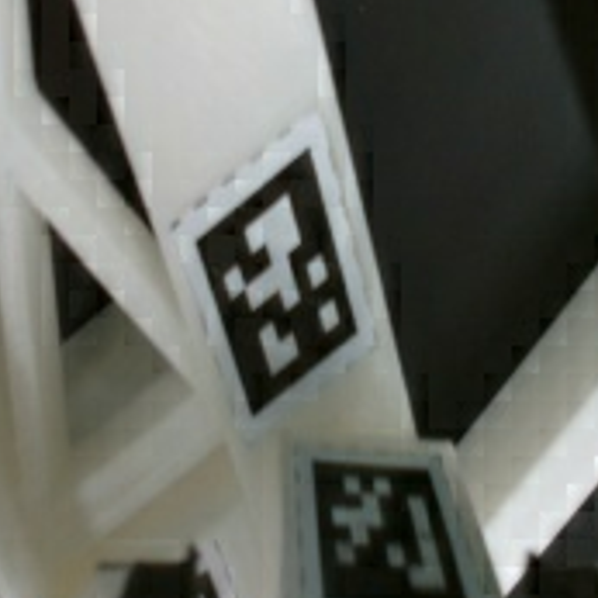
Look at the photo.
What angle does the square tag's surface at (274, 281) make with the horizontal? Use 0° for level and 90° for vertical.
1 degree
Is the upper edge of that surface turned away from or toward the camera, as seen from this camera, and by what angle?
toward by 22 degrees
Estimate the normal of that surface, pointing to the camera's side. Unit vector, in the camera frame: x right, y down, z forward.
[0.08, 0.39, -0.92]
